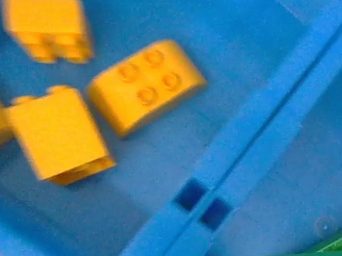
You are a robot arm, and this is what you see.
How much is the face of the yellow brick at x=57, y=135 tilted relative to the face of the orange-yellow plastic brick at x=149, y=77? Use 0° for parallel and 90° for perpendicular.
4°
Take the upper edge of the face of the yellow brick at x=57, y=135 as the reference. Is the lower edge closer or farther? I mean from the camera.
Closer
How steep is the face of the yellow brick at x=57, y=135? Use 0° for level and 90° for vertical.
1°
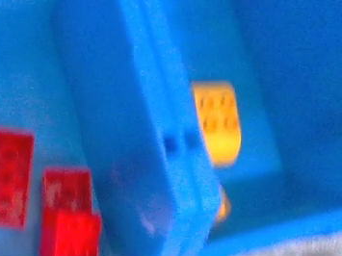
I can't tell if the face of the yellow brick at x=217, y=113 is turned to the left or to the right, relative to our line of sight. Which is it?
To the right
